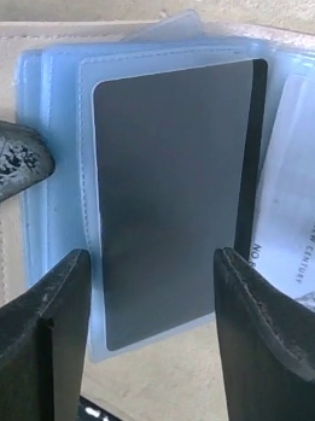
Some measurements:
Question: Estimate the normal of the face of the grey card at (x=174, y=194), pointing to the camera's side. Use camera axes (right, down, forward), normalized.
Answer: x=0.59, y=0.34, z=-0.73

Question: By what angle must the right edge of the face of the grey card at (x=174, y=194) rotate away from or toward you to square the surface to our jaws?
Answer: Turn it toward me by 36 deg

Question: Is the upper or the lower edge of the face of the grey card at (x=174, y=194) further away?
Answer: Lower

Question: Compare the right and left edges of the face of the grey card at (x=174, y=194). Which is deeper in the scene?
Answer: Right

